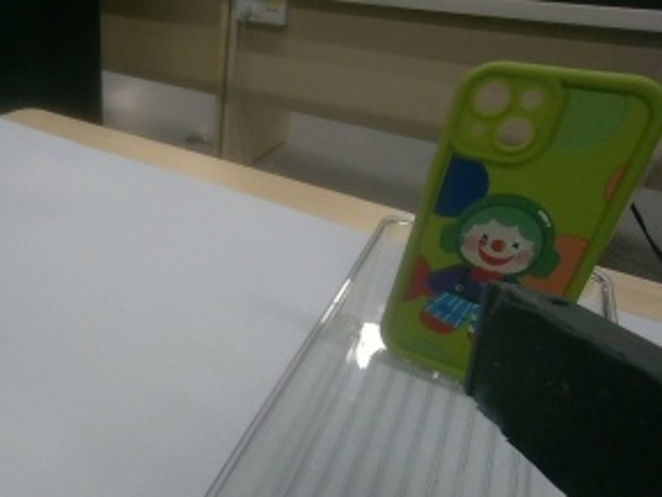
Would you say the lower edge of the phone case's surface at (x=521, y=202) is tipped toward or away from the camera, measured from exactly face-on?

away from the camera

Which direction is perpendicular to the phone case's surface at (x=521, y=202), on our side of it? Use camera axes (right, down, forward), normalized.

x=-0.25, y=0.28, z=-0.93

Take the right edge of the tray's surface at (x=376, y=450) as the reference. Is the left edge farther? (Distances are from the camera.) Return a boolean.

false

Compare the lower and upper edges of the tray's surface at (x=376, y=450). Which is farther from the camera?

the upper edge

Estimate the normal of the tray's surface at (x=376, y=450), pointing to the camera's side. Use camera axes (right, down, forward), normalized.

x=0.16, y=-0.85, z=-0.50

